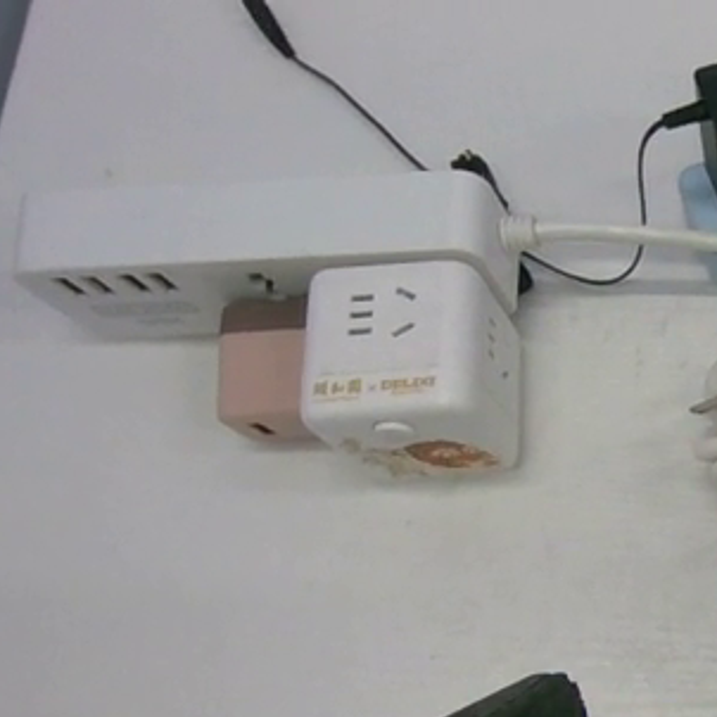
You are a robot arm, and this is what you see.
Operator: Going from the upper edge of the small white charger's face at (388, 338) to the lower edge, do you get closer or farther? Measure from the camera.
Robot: Closer.
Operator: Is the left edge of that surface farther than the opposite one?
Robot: Yes.
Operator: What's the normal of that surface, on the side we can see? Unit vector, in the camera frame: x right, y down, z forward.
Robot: [-0.39, -0.44, -0.81]
